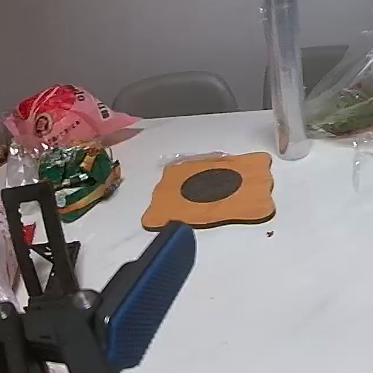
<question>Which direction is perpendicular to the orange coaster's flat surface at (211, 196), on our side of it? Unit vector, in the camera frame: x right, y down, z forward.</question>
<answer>(-0.23, -0.84, -0.50)</answer>
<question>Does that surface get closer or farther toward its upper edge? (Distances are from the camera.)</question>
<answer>farther</answer>
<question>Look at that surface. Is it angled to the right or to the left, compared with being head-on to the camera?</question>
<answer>to the left</answer>
